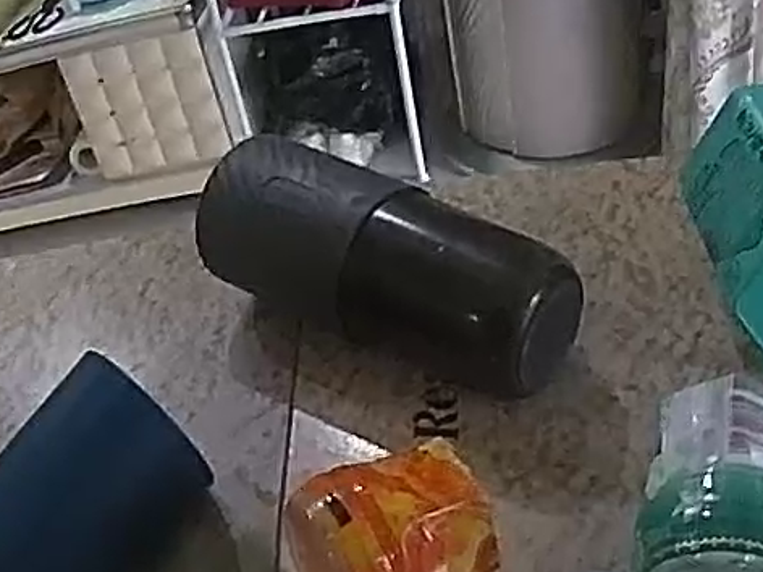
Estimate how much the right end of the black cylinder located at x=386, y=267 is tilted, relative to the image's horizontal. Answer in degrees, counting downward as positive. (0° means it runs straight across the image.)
24
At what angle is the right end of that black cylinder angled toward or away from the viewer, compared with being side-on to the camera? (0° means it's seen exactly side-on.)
toward by 29 degrees
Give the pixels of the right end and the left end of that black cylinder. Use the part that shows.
x=568, y=350 and x=205, y=186
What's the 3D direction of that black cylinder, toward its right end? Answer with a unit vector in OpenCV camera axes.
(0.80, 0.37, -0.47)
